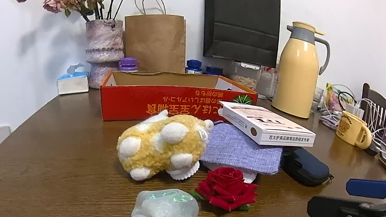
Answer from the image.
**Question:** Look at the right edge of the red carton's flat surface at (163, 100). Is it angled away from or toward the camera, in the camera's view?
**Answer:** away

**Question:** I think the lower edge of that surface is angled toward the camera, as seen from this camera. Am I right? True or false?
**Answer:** false

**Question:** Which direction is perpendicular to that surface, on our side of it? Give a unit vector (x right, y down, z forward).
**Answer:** (0.26, 0.36, -0.89)

